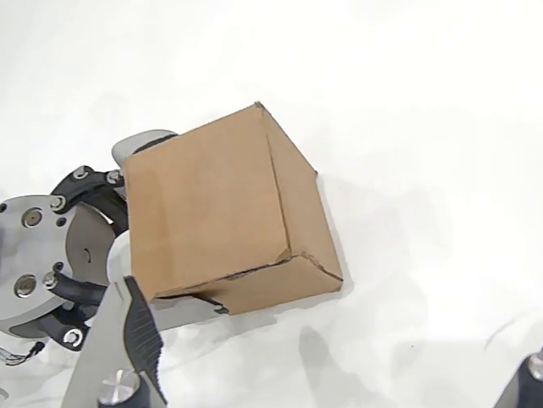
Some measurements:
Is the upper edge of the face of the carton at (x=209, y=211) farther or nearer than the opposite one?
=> Farther.
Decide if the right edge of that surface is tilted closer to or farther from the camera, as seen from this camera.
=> Closer.
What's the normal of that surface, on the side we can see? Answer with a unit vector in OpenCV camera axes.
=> [-0.43, -0.29, -0.86]
